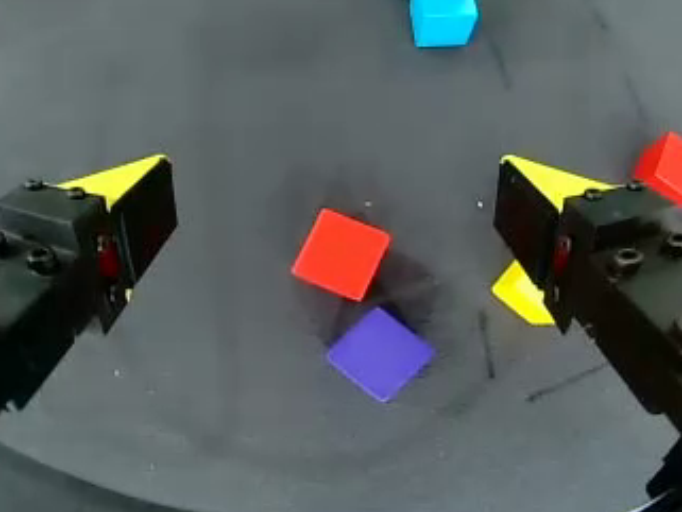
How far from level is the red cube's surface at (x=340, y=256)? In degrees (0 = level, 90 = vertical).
0 degrees.
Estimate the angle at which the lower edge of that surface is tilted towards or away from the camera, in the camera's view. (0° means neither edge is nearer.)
7 degrees towards.
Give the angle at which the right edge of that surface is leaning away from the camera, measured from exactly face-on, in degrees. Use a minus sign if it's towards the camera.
0
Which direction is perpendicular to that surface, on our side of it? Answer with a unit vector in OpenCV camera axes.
[0.00, -0.12, -0.99]
